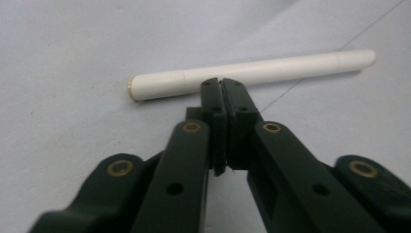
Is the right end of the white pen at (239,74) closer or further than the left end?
Further
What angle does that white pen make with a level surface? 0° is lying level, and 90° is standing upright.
1 deg
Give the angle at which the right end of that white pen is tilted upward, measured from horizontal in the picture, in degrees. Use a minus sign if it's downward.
7
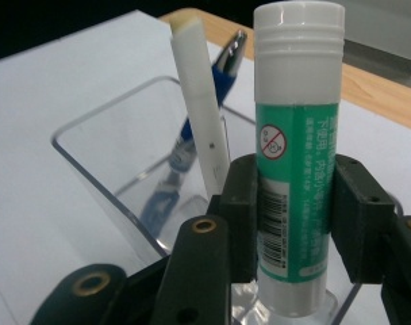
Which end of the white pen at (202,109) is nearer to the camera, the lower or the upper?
Upper
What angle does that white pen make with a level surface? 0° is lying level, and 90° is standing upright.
71 deg
